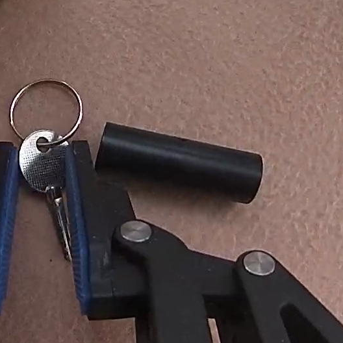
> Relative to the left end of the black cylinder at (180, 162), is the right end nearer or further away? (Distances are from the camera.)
Further away
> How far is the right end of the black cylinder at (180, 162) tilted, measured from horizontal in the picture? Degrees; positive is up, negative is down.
-15
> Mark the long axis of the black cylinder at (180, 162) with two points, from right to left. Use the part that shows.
(260, 182) and (100, 140)
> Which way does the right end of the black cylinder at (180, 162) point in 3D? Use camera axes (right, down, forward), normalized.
(0.95, 0.27, 0.14)
